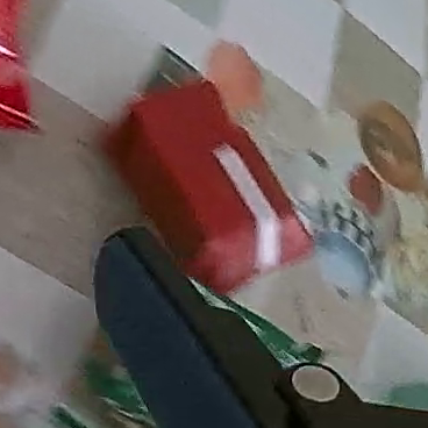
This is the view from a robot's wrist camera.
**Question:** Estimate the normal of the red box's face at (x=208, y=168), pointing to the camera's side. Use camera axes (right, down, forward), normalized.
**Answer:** [0.44, -0.44, -0.78]

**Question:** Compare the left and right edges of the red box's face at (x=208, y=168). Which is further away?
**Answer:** Right

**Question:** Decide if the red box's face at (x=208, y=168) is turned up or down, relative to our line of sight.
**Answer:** Up

